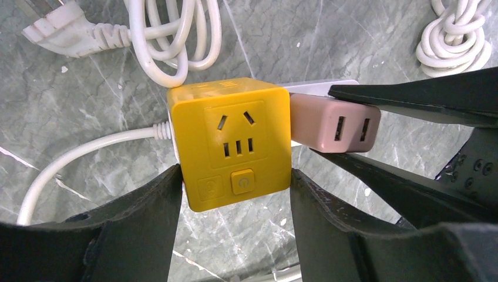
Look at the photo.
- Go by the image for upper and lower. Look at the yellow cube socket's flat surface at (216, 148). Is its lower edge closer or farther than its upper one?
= Farther.
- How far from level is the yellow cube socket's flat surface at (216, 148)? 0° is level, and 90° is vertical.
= 2°.
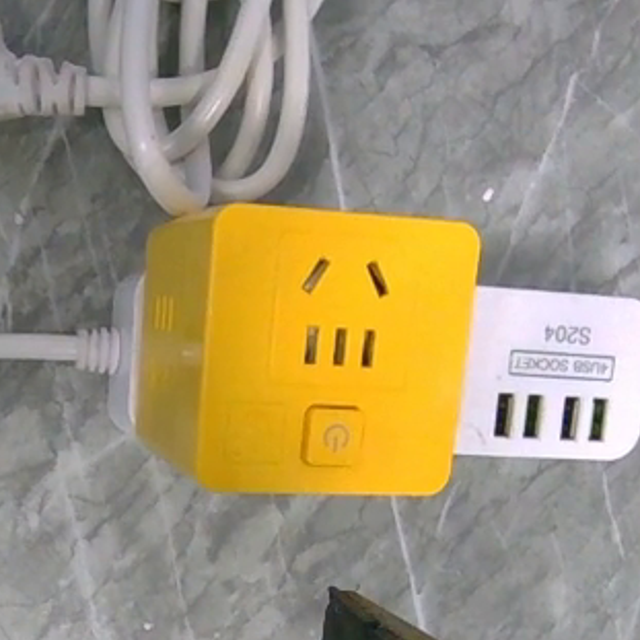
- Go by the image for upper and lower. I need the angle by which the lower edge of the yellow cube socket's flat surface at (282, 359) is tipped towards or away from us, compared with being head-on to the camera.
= Away from us by 3°.
